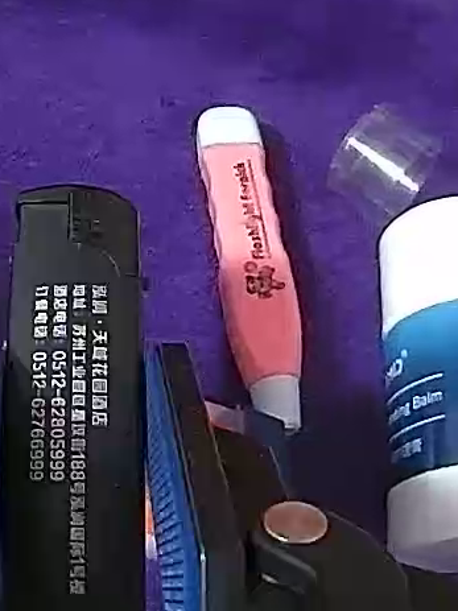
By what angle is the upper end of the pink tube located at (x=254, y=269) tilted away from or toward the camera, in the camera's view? Away by 31 degrees.
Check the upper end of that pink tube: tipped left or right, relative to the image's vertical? Left.
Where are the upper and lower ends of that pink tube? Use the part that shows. (x=221, y=107) and (x=283, y=433)
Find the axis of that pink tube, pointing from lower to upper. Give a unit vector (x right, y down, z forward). (-0.15, -0.88, 0.46)
